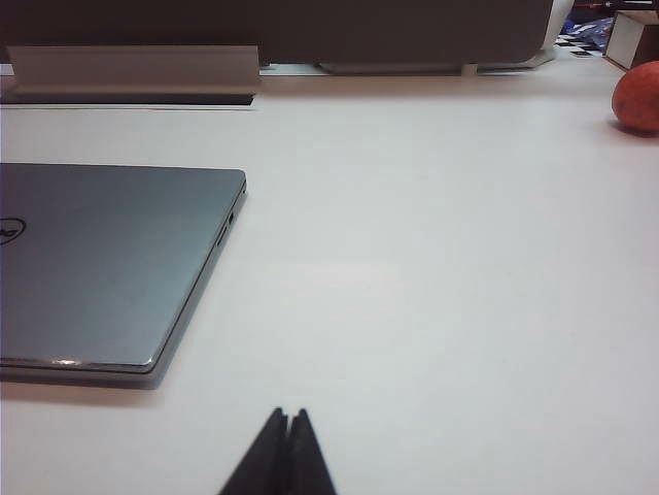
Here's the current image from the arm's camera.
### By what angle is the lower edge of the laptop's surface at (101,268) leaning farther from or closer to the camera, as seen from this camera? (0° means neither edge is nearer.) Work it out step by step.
Normal (right, down, forward): (-0.01, -0.81, -0.59)
Result: closer by 54 deg

